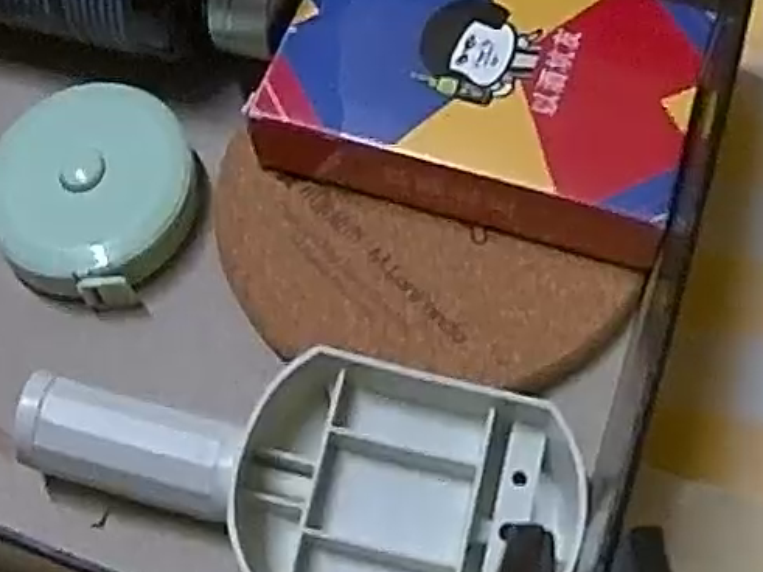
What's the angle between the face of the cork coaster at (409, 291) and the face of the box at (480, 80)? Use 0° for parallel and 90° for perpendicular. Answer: 4°
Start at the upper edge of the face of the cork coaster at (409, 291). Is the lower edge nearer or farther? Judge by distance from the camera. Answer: nearer
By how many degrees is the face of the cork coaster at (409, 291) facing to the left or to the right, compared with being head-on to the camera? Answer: 7° to the left
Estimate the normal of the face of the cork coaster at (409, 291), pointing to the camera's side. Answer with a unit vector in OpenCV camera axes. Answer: (-0.13, -0.38, -0.92)
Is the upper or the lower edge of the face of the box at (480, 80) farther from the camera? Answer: the upper edge
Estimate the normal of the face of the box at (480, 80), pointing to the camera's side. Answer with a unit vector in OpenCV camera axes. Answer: (-0.08, -0.42, -0.91)
